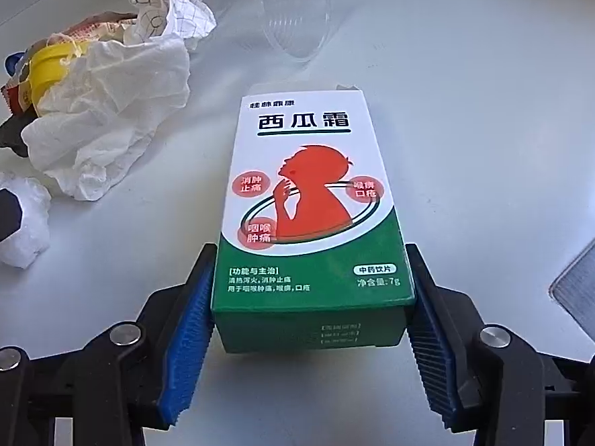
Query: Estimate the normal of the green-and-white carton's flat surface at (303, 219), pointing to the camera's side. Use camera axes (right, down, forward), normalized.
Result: x=-0.05, y=-0.66, z=-0.75
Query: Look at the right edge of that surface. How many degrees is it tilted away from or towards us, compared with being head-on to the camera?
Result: 3 degrees towards
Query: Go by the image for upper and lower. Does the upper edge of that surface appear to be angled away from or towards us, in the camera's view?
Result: away
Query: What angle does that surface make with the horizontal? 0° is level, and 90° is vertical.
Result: 12 degrees
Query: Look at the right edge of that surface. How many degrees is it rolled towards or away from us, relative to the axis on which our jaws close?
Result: 2 degrees towards
